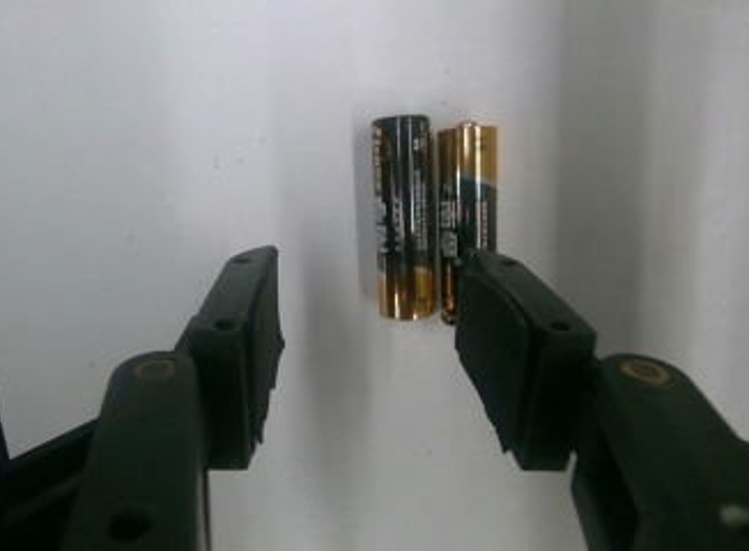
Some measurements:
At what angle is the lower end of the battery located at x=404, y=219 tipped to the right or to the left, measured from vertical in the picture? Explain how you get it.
Ends: lower x=406, y=318; upper x=402, y=116
Result: right by 1°
